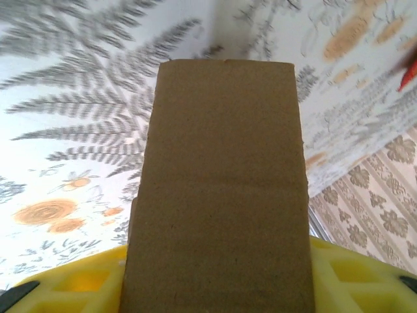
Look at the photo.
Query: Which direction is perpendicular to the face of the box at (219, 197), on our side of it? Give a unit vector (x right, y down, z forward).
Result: [0.02, -0.31, -0.95]
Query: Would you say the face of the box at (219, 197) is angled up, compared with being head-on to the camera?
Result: Yes
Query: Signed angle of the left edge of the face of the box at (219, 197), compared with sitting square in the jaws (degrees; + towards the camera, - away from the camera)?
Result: 3
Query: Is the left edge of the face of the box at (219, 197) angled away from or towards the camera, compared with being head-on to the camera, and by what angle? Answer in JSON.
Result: {"direction": "towards", "degrees": 4}
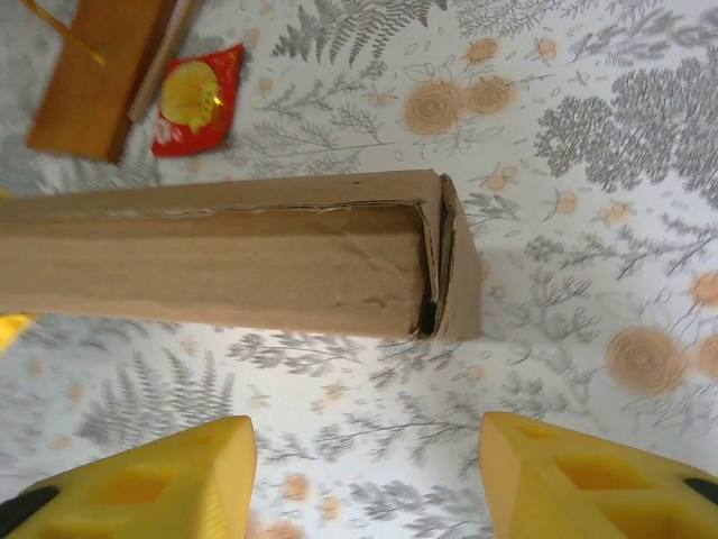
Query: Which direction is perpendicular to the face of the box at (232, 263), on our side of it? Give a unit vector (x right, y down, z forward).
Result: [-0.37, 0.09, -0.92]
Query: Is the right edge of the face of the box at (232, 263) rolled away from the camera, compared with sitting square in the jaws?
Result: No
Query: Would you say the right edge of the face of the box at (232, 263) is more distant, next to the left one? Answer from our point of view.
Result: No
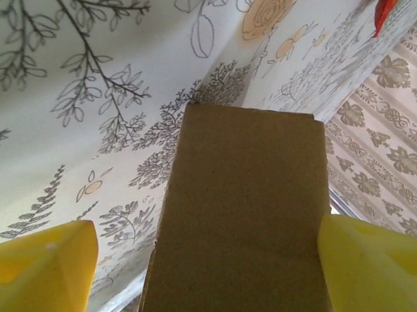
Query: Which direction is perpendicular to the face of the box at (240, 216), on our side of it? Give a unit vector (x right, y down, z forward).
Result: [0.09, -0.40, -0.91]
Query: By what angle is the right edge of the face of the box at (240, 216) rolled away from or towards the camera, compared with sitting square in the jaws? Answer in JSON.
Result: {"direction": "away", "degrees": 5}
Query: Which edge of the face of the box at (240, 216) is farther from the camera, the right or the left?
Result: Right
